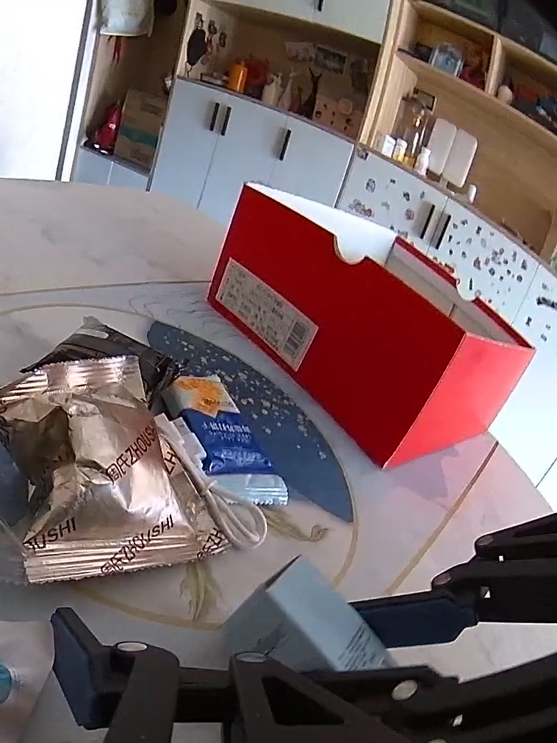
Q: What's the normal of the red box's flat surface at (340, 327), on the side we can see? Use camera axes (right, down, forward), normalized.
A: (-0.61, 0.05, -0.79)
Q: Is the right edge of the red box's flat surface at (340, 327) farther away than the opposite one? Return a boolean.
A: False
